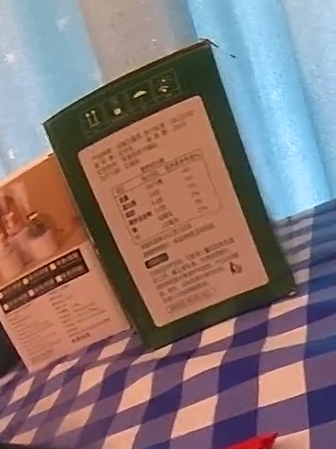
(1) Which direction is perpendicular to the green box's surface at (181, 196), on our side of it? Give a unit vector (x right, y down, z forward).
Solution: [-0.16, 0.24, -0.96]
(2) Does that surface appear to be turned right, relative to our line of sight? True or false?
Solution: false
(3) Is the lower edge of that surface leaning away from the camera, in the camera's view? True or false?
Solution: true
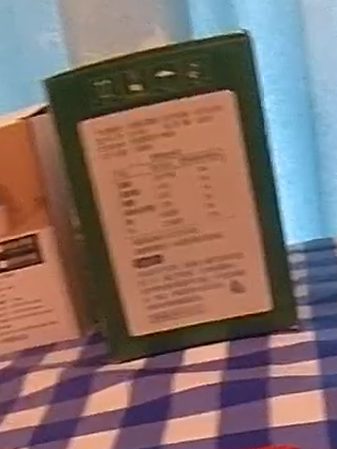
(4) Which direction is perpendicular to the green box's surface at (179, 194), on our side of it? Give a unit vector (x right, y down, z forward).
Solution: [-0.06, 0.19, -0.98]
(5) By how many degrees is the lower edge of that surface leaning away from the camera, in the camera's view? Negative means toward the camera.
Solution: 9
